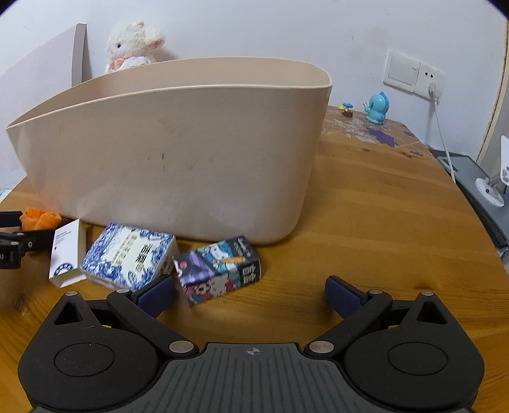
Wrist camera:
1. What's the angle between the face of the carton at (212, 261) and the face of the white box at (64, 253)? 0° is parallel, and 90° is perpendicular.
2°.
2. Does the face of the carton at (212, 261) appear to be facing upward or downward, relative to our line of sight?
Up.
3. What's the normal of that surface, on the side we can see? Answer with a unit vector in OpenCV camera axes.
[0.04, -0.75, -0.66]
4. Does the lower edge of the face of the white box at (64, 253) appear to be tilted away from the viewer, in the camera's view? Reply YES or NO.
NO
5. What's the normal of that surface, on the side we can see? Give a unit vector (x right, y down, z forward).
[0.01, -0.74, -0.67]
